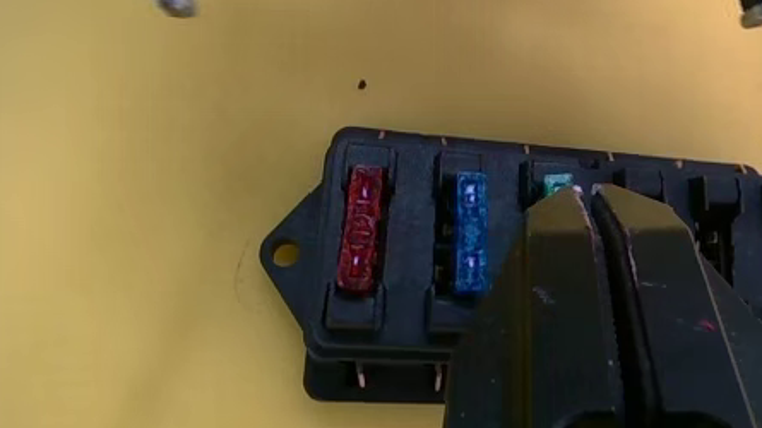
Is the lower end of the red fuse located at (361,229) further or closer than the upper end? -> closer
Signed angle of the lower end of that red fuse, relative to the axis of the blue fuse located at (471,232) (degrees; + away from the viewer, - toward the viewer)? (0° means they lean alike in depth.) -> 4
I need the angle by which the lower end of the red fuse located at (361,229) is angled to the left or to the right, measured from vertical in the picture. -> left by 8°
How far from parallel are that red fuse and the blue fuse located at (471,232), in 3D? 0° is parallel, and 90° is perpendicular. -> 5°
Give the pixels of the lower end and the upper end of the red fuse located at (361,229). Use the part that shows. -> (352,294) and (369,166)
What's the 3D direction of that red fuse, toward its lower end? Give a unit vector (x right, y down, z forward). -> [-0.11, 0.96, -0.25]
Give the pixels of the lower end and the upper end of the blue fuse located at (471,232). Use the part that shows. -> (471,293) and (471,171)
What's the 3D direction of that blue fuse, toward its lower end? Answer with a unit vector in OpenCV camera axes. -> [-0.04, 0.95, -0.30]
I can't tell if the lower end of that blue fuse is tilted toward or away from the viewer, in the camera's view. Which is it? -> toward
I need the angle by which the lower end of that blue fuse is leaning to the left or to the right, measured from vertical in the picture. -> 0°
